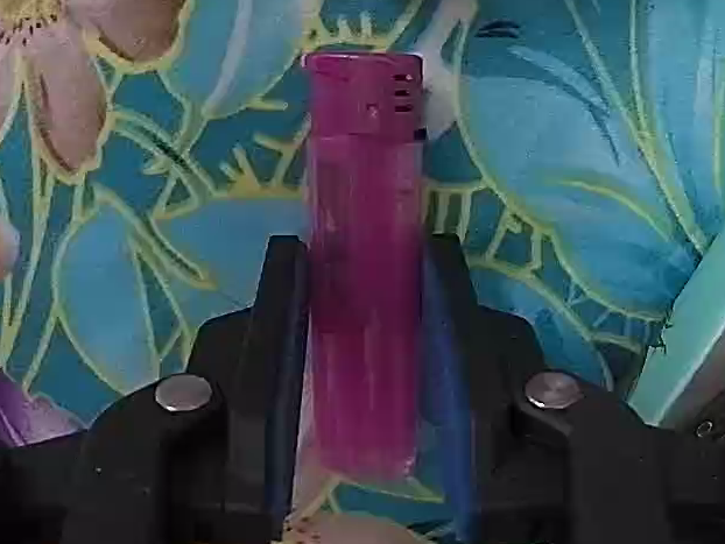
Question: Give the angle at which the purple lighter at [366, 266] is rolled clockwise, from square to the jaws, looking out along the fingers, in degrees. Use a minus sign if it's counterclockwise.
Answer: -1

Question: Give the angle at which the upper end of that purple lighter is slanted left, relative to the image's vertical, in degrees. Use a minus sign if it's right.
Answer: 0

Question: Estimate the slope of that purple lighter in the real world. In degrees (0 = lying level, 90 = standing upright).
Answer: 0 deg

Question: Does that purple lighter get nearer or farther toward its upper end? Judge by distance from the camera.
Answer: nearer

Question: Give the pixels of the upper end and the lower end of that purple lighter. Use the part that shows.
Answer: [365, 52] and [367, 479]

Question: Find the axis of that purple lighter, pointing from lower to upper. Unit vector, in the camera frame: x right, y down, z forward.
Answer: x=-0.01, y=-0.95, z=-0.30

